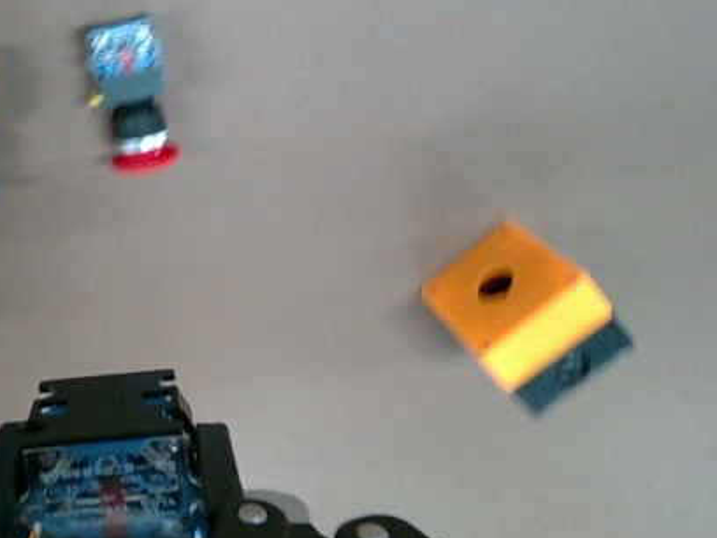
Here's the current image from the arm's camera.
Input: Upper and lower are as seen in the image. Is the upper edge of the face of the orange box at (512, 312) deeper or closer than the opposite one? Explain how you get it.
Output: Normal (right, down, forward): (-0.55, -0.59, -0.59)
Result: Deeper
